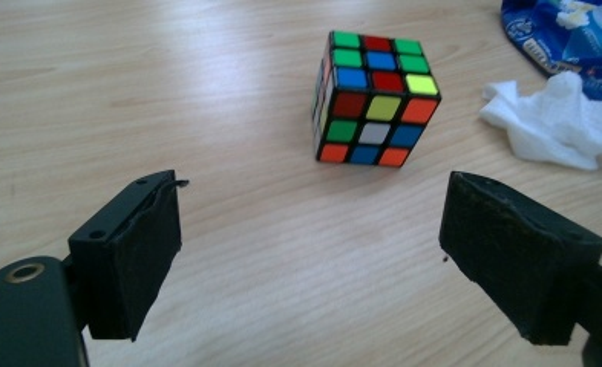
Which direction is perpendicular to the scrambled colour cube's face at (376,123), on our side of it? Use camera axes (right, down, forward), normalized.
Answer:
[0.02, 0.78, -0.63]
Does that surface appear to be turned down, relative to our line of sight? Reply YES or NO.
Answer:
YES
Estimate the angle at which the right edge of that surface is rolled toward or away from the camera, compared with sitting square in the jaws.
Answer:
Toward the camera by 1°
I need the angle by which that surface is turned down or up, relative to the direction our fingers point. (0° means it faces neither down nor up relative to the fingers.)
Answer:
Down by 33°
